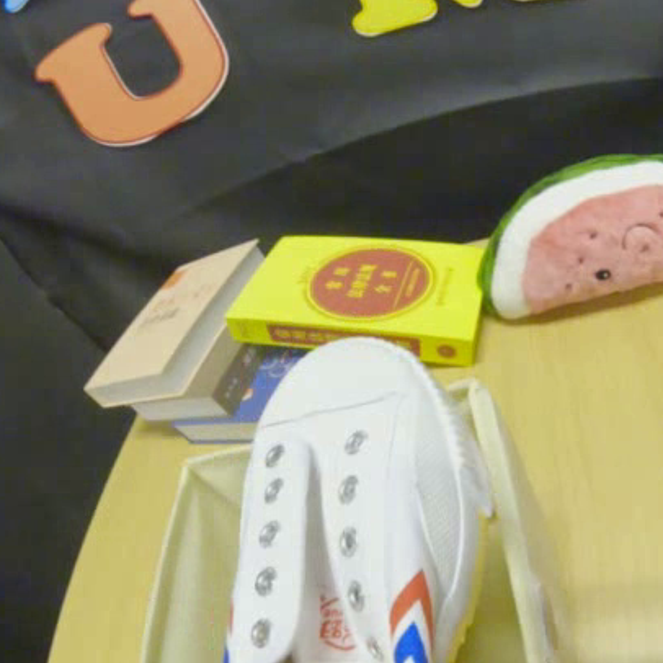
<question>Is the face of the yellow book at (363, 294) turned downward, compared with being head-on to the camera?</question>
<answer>No</answer>
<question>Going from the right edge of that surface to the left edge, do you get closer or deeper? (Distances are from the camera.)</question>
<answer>Deeper</answer>
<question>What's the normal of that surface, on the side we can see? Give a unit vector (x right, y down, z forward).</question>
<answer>(-0.18, -0.69, -0.70)</answer>
